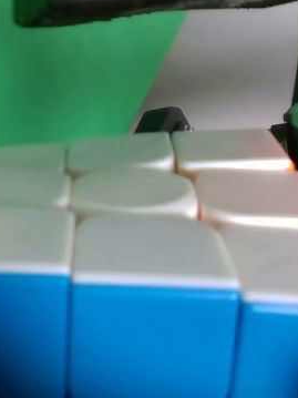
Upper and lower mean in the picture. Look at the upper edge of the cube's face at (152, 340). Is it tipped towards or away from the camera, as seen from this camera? towards
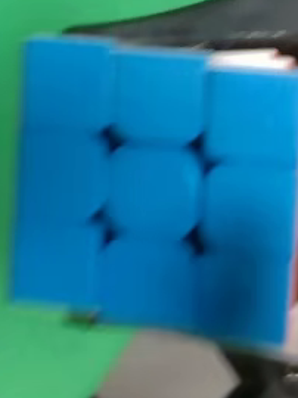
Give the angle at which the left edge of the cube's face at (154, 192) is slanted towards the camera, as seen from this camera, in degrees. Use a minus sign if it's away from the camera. -2
